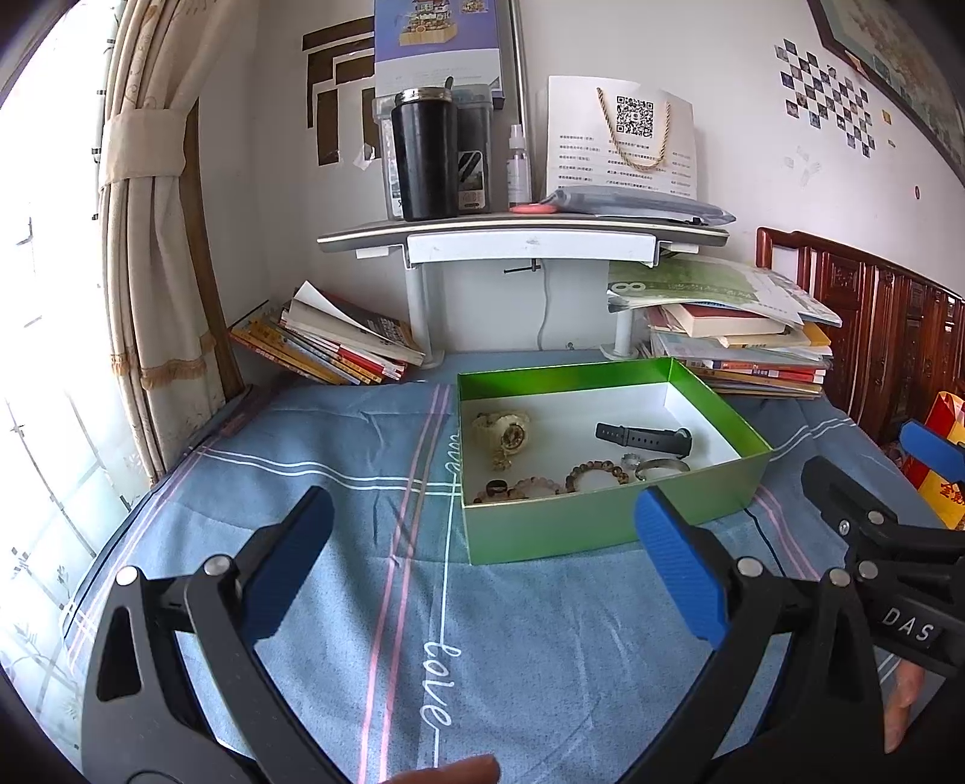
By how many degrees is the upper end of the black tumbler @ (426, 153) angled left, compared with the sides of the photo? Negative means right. 5
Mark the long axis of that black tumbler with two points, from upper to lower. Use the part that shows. (421, 87) and (432, 219)
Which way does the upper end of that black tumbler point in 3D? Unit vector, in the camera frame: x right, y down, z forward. [-0.06, -0.86, -0.51]
